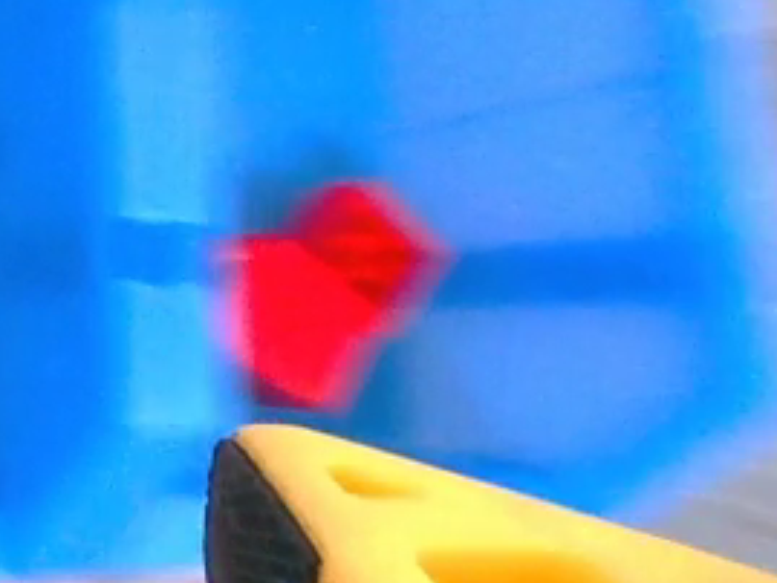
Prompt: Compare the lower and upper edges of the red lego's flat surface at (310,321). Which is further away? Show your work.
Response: Normal (right, down, forward): (0.62, -0.15, -0.77)
Result: The upper edge.

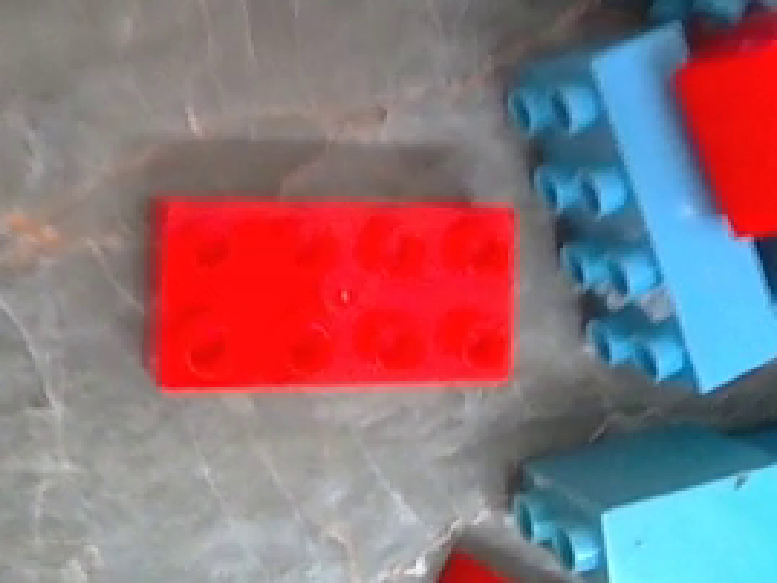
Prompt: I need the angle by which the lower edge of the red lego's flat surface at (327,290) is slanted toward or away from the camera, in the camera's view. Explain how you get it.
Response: Normal (right, down, forward): (0.36, 0.13, -0.93)
Result: Away from the camera by 8°.

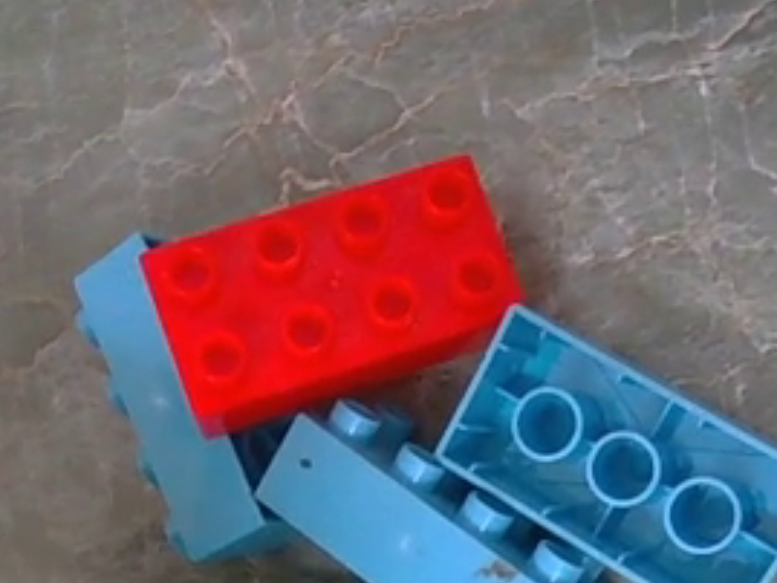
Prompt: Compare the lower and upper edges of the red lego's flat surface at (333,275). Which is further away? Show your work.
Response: Normal (right, down, forward): (0.09, -0.25, -0.96)
Result: The upper edge.

